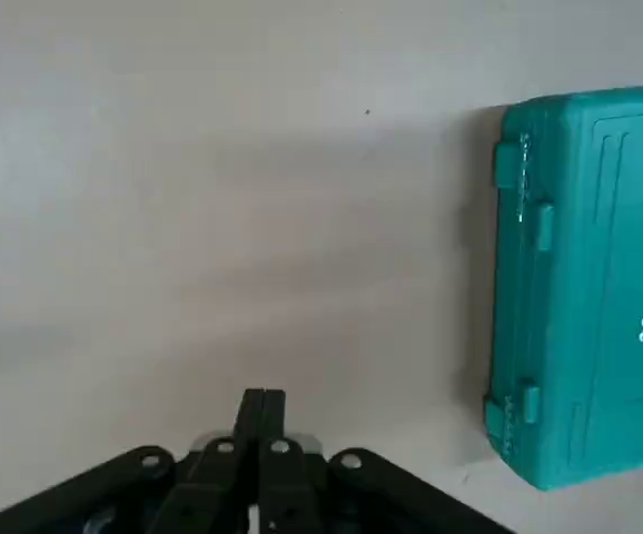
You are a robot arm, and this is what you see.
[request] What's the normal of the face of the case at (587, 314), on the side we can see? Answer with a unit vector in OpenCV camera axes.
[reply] x=0.28, y=0.24, z=-0.93
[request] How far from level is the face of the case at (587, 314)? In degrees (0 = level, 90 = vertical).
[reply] 1 deg
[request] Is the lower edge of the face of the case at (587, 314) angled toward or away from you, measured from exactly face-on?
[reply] Away from me
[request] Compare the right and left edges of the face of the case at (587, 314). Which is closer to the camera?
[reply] The left edge
